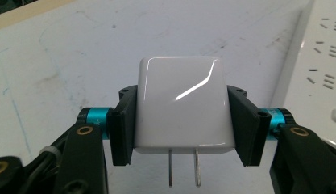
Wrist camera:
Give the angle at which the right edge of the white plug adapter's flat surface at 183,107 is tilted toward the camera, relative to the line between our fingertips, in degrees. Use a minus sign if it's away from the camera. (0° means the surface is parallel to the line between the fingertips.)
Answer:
-2
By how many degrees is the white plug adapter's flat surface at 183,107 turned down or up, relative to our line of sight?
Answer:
23° up
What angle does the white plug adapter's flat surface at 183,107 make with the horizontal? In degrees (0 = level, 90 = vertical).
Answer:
4°
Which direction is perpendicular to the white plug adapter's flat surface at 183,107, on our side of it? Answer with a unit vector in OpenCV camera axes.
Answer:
x=0.05, y=-0.45, z=-0.89
